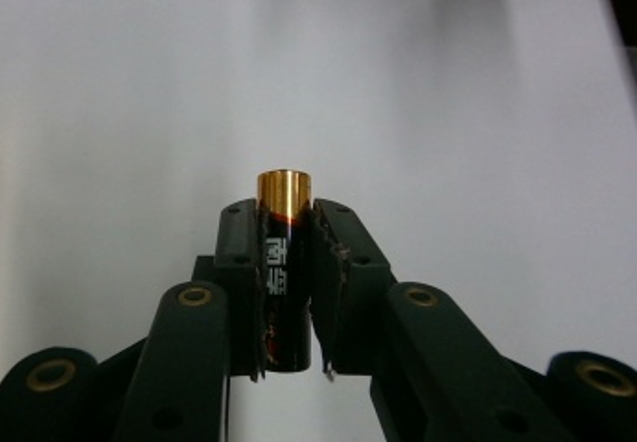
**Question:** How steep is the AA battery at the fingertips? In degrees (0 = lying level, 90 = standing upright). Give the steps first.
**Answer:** Ends: upper column 285, row 170; lower column 286, row 371
Axis, lower to upper (right, down, forward): x=-0.02, y=-0.98, z=0.19
Up: x=0.17, y=-0.25, z=-0.95
Result: 3°

